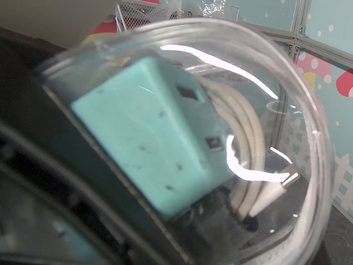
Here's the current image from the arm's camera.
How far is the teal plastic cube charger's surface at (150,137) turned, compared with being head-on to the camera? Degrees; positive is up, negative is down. 0
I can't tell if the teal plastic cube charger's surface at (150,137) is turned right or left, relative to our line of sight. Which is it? left
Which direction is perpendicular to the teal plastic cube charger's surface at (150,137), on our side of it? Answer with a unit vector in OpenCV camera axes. (-0.50, -0.02, -0.87)
